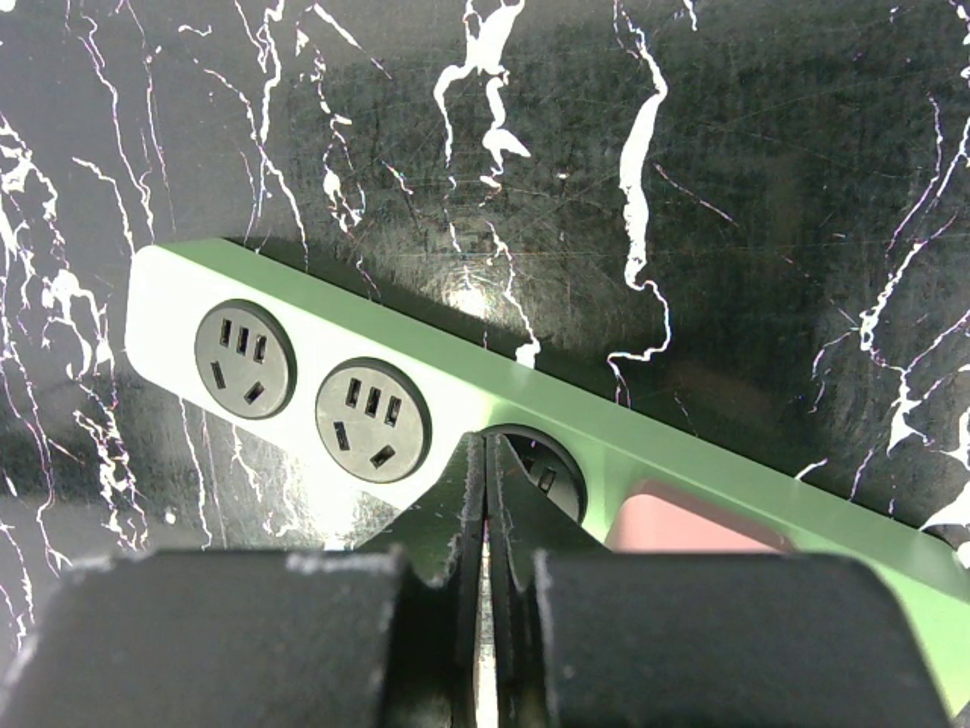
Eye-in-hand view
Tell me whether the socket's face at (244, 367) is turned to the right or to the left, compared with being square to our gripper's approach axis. To the left.
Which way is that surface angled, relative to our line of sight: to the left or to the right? To the left.
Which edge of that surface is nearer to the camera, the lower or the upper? The upper edge.
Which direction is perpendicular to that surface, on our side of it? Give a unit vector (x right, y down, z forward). (-0.35, 0.24, -0.91)
